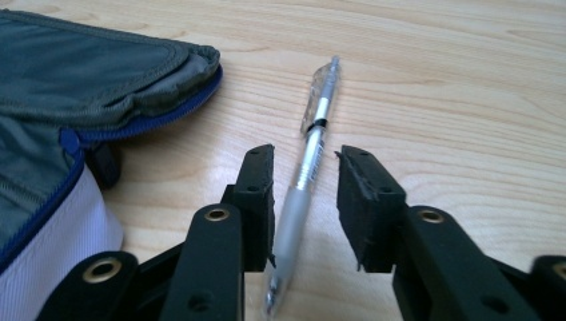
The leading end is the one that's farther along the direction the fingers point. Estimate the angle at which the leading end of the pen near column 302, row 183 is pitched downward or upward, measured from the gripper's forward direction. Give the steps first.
Ends: upper column 333, row 55; lower column 270, row 318
Axis, lower to upper (right, down, forward): [0.24, -0.85, 0.47]
Fingers: [-0.01, -0.31, 0.95]
Result: 43° upward
